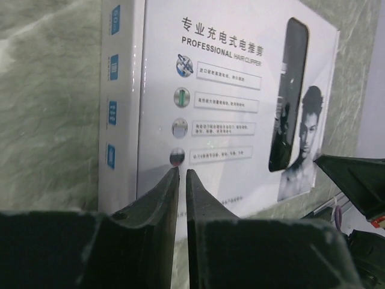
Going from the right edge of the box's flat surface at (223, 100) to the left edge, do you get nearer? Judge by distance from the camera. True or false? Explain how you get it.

Normal (right, down, forward): (0.63, 0.18, -0.75)
Result: True

